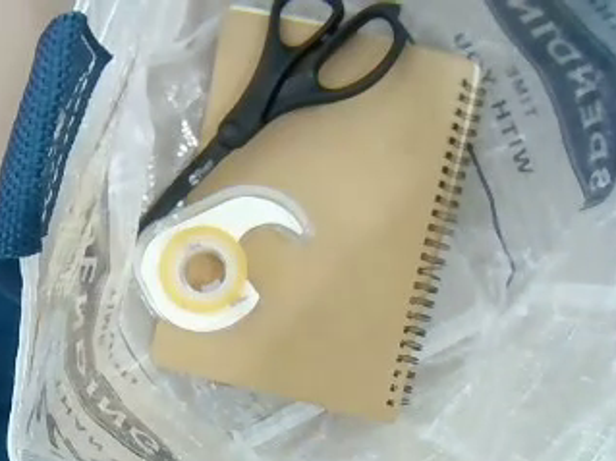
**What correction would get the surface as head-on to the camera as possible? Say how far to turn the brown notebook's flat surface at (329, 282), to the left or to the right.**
turn it left by 4 degrees

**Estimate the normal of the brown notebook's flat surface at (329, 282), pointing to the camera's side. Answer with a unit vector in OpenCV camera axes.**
[0.05, -0.01, -1.00]

